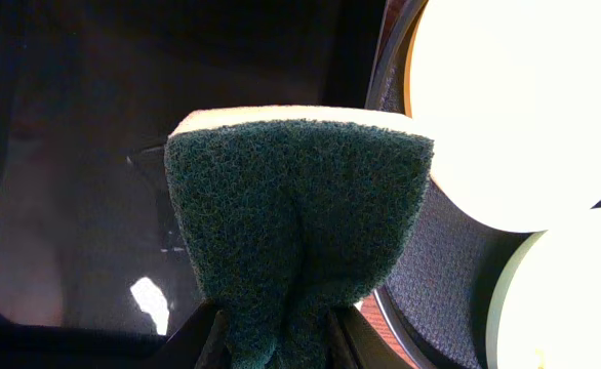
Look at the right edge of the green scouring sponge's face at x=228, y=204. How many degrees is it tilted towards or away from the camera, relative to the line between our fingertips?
0 degrees
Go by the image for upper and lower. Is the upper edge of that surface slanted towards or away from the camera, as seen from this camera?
towards
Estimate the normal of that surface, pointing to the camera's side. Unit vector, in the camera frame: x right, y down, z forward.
x=0.08, y=0.33, z=-0.94
